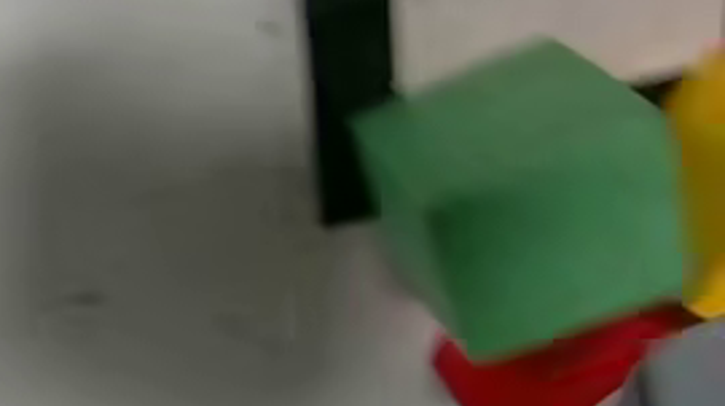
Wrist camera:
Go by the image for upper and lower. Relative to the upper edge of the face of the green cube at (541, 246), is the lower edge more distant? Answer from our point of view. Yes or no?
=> yes
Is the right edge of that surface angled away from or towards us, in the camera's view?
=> away
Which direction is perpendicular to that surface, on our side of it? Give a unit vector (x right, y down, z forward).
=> (0.28, 0.41, -0.87)
